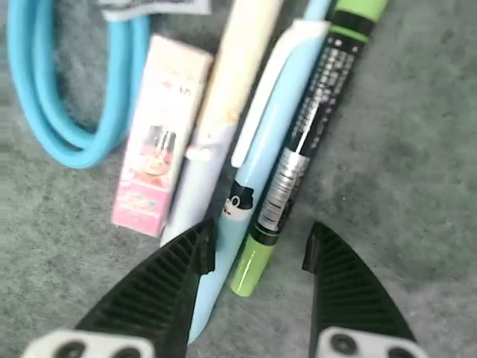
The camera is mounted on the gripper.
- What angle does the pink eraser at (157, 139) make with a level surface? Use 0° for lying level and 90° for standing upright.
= 2 degrees
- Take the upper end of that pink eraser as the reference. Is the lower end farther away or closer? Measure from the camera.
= farther away
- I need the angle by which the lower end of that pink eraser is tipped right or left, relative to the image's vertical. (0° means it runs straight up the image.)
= 15 degrees left
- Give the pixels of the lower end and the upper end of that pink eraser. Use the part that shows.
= (132, 232) and (182, 43)
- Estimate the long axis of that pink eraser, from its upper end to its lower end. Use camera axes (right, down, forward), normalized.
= x=-0.33, y=0.88, z=0.33
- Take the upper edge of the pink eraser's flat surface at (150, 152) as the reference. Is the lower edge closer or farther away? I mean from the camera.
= farther away
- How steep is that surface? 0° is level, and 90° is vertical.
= 2 degrees
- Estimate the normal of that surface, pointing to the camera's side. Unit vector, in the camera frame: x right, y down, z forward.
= x=0.01, y=0.36, z=-0.93
